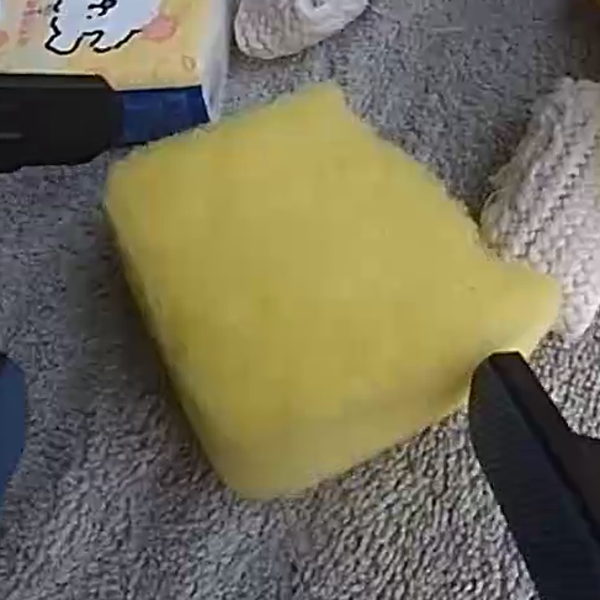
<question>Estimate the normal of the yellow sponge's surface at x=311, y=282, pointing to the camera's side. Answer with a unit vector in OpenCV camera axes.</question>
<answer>(-0.01, -0.51, -0.86)</answer>
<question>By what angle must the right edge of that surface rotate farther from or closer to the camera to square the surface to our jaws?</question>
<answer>Turn it 4 degrees farther from the camera.</answer>
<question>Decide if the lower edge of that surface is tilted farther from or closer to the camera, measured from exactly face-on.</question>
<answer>Closer to the camera.</answer>
